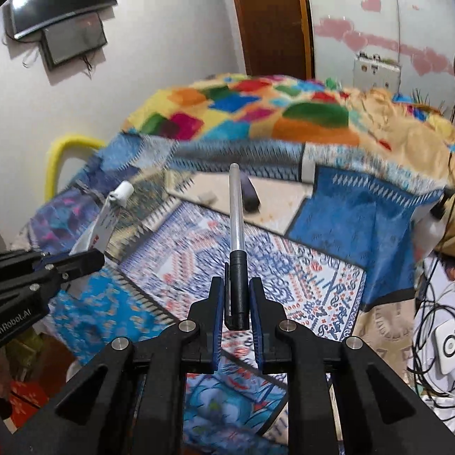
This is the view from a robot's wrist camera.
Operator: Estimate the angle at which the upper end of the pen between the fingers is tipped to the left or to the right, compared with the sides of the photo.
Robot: to the left by 1 deg
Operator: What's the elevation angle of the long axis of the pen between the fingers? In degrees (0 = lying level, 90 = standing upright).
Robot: 5 deg
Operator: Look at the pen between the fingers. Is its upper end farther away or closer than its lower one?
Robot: farther away
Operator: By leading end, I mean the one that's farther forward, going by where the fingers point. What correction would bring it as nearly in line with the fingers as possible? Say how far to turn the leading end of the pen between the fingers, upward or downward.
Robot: turn it downward by 41 deg
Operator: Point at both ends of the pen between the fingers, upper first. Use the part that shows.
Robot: 235,163 and 238,330
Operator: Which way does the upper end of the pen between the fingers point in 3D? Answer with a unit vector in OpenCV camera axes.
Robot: (0.01, -0.82, 0.58)
